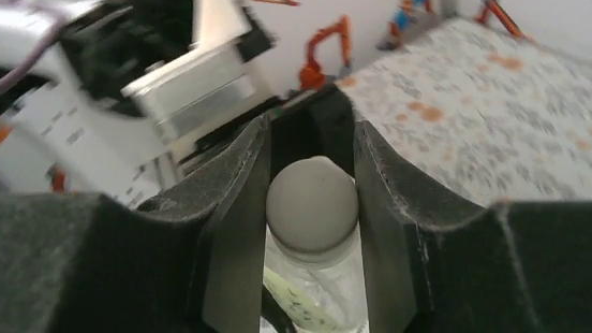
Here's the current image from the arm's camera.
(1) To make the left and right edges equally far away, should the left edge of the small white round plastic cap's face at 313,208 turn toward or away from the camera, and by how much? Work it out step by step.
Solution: Normal (right, down, forward): (-0.06, -0.46, -0.89)
Result: turn it toward the camera by 2°
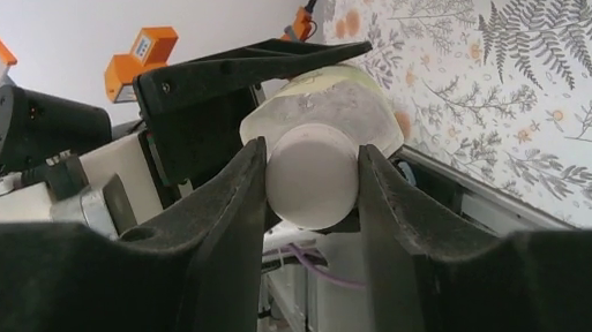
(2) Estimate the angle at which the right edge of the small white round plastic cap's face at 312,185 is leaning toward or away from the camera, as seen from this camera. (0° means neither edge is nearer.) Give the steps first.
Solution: Normal (right, down, forward): (-0.05, 0.33, -0.94)
Result: toward by 1°
